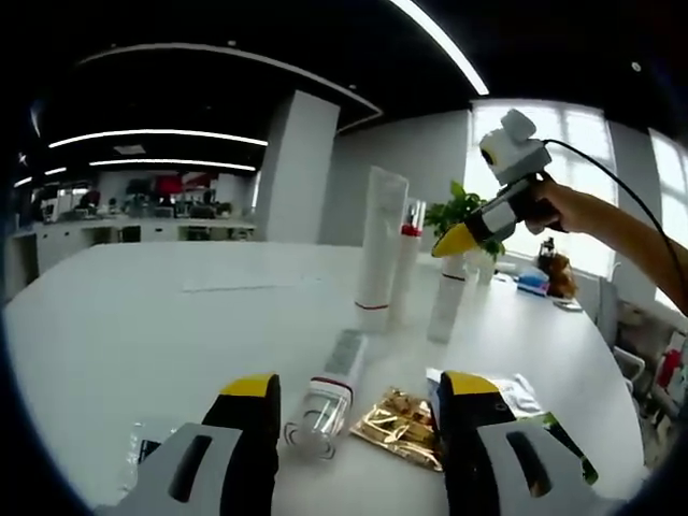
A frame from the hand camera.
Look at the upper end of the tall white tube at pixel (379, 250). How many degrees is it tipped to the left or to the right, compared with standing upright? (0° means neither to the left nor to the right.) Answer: 2° left
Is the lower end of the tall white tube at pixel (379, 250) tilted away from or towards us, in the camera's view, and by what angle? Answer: 7° away
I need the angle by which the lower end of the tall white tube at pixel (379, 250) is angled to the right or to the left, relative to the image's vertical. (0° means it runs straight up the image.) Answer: 8° left
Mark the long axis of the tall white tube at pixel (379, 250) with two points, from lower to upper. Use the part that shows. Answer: (367, 331) and (389, 168)
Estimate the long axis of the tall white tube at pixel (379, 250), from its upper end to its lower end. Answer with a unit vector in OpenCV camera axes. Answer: [-0.11, 0.98, 0.16]
